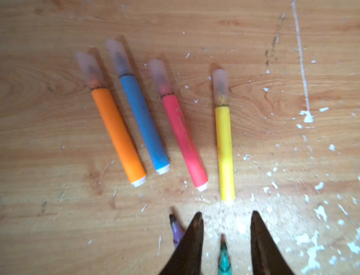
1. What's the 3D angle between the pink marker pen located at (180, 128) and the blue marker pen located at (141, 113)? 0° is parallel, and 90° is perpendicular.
1°
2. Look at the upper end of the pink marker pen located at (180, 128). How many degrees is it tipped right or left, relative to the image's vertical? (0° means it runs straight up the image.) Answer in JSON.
{"direction": "left", "degrees": 22}
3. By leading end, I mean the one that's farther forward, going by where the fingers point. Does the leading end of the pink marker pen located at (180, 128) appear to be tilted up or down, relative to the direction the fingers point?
up
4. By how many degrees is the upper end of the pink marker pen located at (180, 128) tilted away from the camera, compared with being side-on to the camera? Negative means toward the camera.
5
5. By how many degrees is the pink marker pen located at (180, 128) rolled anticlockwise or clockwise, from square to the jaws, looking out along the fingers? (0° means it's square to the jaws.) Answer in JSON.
{"direction": "anticlockwise", "degrees": 24}
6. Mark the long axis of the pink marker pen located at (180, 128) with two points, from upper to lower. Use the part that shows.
(152, 59) and (205, 189)
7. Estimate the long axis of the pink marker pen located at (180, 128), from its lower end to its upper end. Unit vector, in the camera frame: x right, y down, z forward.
[-0.39, -0.92, 0.03]
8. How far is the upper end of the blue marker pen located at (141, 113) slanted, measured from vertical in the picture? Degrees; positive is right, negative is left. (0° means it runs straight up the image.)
-21
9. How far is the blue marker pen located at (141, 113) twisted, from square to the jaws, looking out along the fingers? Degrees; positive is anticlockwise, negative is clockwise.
23
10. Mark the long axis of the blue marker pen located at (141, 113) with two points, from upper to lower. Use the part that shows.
(112, 39) and (164, 173)
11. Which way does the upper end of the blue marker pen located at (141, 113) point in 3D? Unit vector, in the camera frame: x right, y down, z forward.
[-0.37, -0.93, 0.02]
